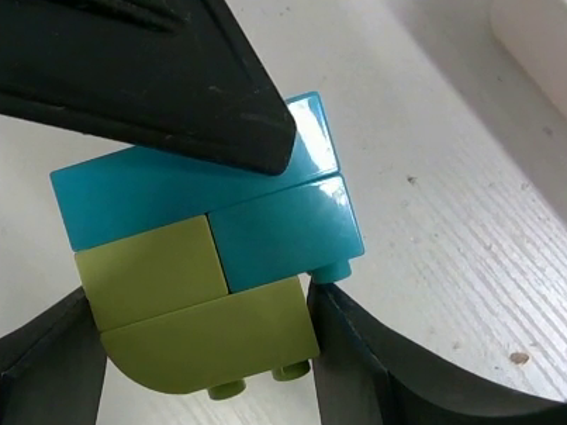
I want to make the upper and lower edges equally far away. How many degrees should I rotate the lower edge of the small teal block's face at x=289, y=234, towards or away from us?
Turn it 4 degrees towards us.
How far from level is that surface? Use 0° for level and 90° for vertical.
15 degrees.
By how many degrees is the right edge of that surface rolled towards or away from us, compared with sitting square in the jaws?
0 degrees.
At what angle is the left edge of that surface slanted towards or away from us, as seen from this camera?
5 degrees towards us.
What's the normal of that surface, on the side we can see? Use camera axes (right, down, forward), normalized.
(0.08, 0.03, -1.00)
